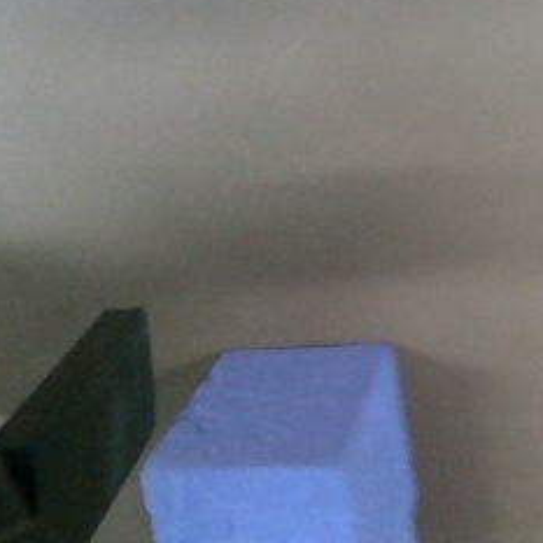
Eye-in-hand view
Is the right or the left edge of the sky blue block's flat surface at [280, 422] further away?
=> left
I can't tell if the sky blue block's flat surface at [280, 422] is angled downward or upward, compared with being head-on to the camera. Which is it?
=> up
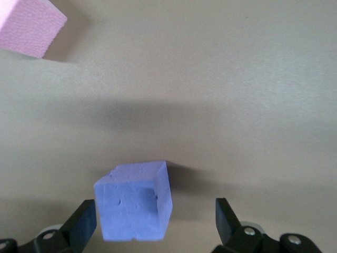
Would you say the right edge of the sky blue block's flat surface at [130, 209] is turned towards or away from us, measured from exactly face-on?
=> towards
